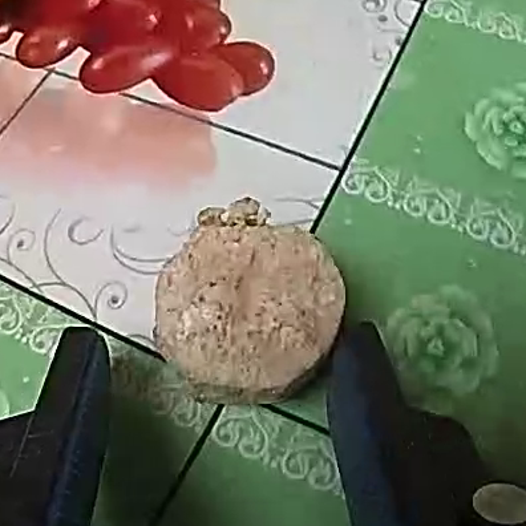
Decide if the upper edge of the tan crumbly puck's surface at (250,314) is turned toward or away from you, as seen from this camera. away
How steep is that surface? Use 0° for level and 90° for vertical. 14°
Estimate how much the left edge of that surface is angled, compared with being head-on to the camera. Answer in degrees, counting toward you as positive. -1
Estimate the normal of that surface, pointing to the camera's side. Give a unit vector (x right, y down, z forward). [-0.01, -0.27, -0.96]
